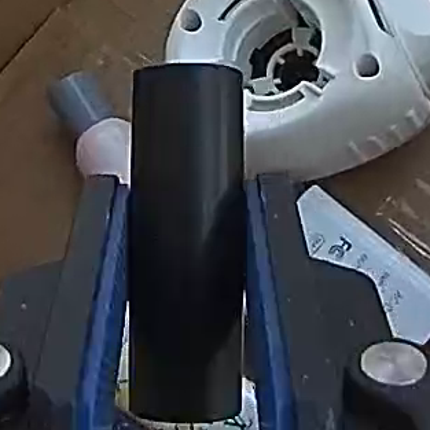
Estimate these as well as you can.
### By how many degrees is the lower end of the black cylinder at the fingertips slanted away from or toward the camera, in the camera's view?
0 deg.

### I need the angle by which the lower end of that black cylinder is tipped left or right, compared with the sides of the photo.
Left by 2 deg.

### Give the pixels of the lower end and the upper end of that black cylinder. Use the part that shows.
(x=182, y=422) and (x=193, y=63)

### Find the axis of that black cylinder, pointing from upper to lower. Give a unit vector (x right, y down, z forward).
(-0.03, 1.00, -0.03)

